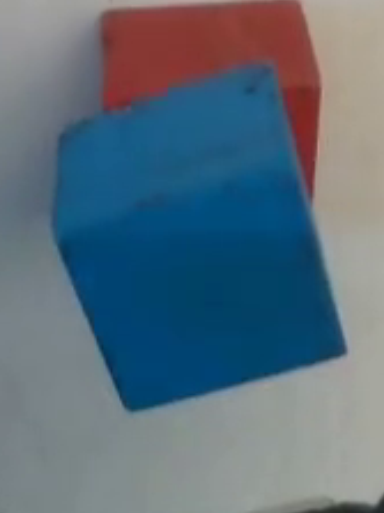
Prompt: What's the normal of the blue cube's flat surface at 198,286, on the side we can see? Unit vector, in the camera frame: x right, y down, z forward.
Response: [0.01, 0.53, -0.85]

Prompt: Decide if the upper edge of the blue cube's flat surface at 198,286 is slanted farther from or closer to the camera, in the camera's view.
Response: Closer.

